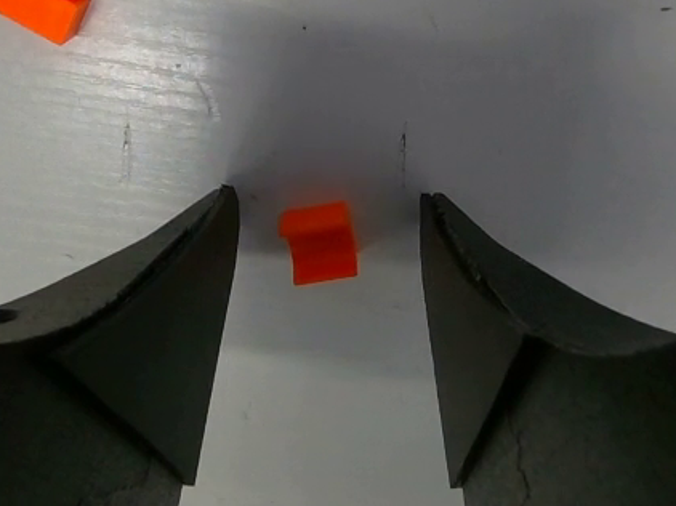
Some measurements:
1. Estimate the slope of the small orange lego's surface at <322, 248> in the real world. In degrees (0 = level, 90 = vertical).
16 degrees
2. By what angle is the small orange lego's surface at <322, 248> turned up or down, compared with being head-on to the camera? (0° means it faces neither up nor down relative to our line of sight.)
down by 19 degrees
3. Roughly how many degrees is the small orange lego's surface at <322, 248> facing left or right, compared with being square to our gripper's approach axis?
left by 1 degree
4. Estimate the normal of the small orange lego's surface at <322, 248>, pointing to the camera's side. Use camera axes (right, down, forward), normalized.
x=-0.04, y=0.32, z=-0.95
